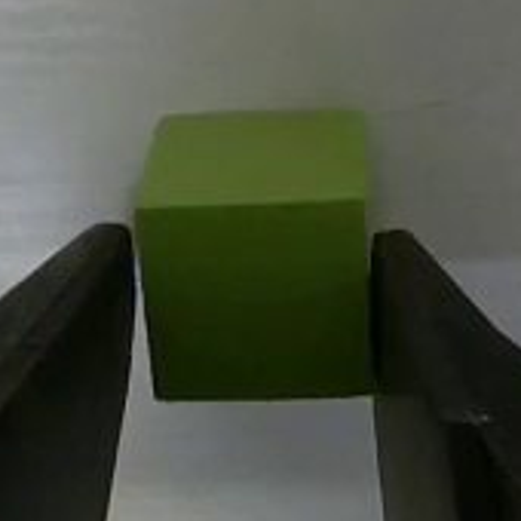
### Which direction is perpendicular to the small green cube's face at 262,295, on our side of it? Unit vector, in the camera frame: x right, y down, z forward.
(0.01, 0.47, -0.88)

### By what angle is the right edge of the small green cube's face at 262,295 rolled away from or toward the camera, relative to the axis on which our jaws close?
3 degrees away

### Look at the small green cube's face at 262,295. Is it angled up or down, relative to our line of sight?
down

